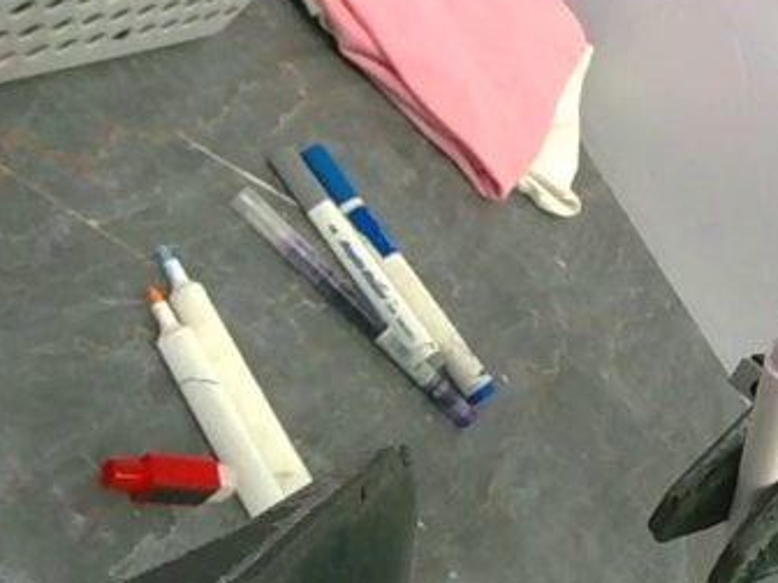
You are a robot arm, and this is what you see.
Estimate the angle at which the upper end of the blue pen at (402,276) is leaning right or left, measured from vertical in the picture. Left by 36°.
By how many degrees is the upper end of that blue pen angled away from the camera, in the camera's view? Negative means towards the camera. 11
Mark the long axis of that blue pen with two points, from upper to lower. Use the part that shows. (310,147) and (489,397)
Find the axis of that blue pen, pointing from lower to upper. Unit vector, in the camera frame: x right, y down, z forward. [-0.56, -0.81, 0.18]
